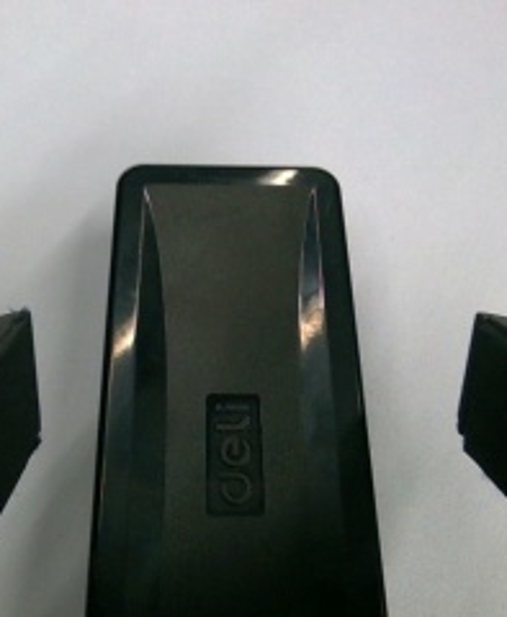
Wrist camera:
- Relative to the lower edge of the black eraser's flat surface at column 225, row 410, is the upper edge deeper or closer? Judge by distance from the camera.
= deeper
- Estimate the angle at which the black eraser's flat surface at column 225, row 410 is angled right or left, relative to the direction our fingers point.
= 0 deg
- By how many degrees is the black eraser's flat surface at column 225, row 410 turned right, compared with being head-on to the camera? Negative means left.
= 3
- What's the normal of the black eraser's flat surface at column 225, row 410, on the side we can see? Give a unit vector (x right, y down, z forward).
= (0.09, -0.38, -0.92)
